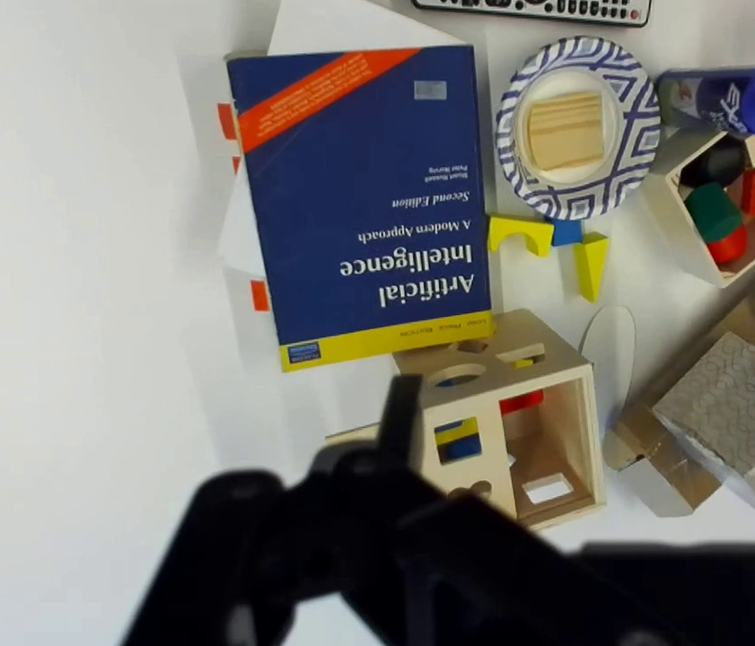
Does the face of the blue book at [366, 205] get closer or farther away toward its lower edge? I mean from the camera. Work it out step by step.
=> Normal (right, down, forward): x=0.15, y=0.33, z=-0.93
Result: Farther away.
